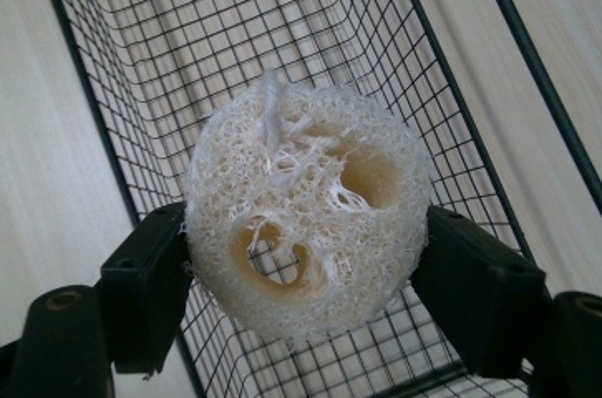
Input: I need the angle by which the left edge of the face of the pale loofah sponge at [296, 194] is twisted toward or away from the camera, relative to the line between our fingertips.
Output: 4° toward the camera
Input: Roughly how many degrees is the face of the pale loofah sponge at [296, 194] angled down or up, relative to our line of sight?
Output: 6° down
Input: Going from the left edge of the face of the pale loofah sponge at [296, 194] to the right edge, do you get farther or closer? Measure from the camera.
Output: farther
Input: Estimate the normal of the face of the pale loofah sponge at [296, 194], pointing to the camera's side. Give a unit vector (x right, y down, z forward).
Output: [0.17, 0.11, -0.98]
